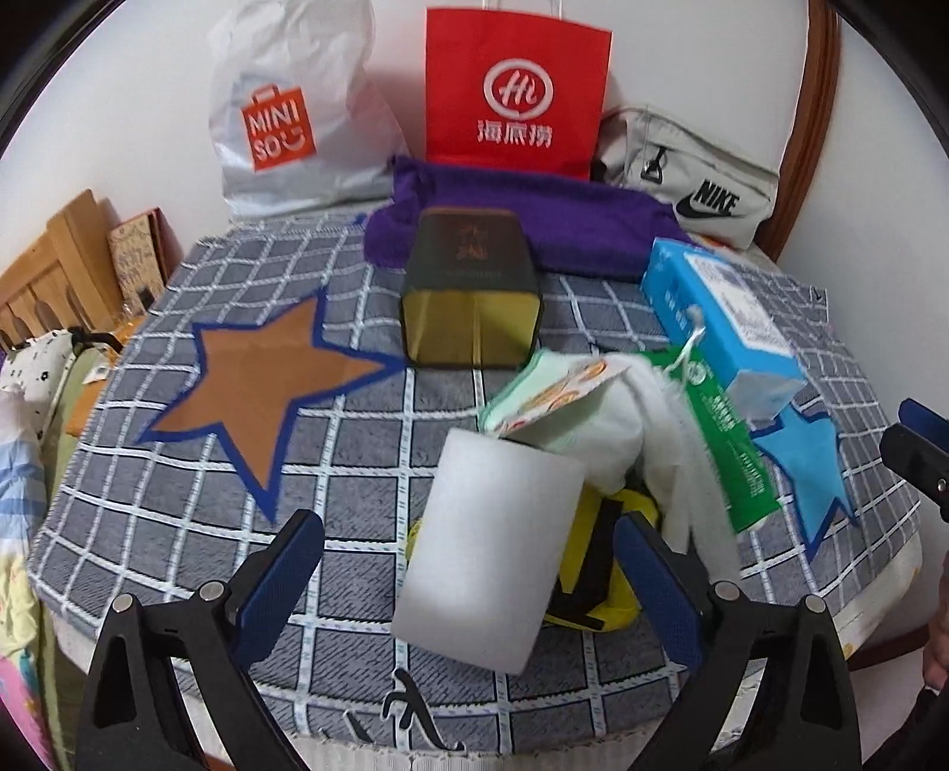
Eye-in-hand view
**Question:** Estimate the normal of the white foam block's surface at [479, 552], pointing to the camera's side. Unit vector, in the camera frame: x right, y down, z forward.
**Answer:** x=-0.08, y=-0.34, z=-0.94

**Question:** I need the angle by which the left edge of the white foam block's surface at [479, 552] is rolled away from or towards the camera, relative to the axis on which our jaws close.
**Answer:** 6 degrees away

